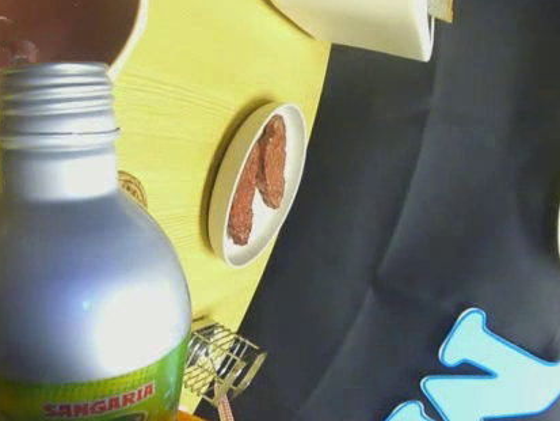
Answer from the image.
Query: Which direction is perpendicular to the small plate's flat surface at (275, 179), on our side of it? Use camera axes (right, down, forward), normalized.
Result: [0.90, 0.33, -0.30]
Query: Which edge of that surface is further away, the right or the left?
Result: right
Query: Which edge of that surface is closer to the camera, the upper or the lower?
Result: upper
